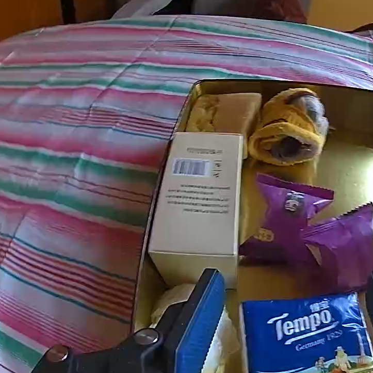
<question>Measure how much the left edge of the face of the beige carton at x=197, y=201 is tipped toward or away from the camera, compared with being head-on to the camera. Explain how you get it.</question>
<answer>Normal (right, down, forward): (-0.11, -0.62, -0.78)
Result: 6 degrees away from the camera</answer>
